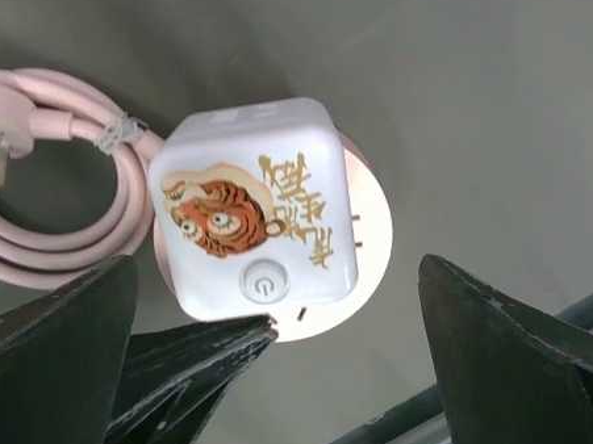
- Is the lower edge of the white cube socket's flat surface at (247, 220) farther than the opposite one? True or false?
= True.
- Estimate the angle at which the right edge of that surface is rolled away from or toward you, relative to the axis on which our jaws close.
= 0 degrees.
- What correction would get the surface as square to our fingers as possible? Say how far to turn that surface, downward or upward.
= Turn it 30 degrees down.
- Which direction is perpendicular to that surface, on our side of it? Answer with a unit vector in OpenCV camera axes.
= (0.01, 0.38, -0.92)
